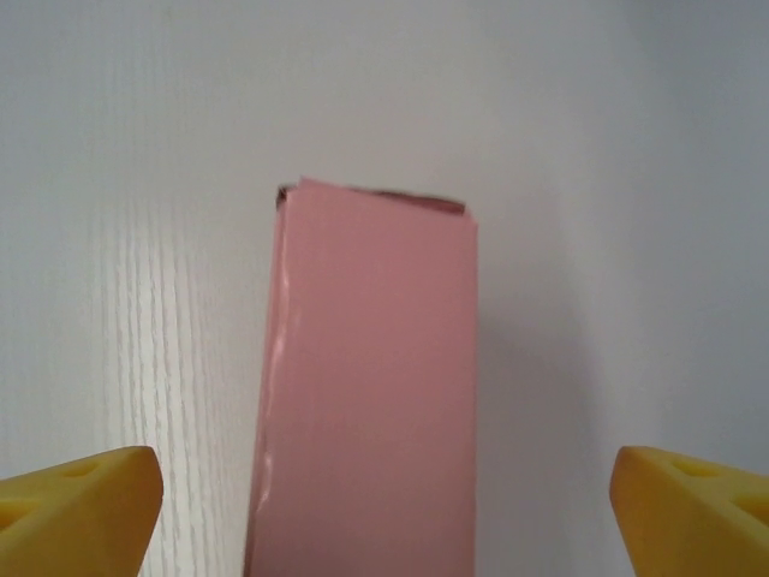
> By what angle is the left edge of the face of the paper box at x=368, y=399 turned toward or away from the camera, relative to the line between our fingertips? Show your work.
Normal (right, down, forward): [0.21, -0.22, -0.95]
Line between the fingertips: [1.00, -0.01, -0.01]
Result: 13 deg toward
